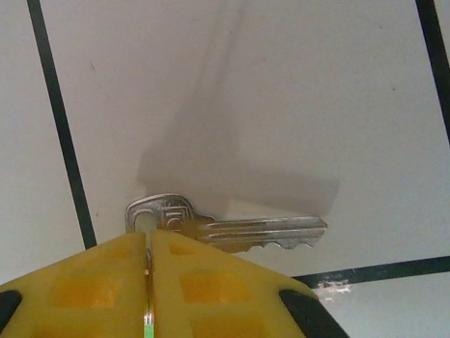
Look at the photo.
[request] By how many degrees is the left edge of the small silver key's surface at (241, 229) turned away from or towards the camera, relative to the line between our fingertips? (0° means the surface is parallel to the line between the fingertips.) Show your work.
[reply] Normal (right, down, forward): (0.04, 0.15, -0.99)
Line between the fingertips: (0.98, -0.03, 0.20)
Result: away from the camera by 9 degrees
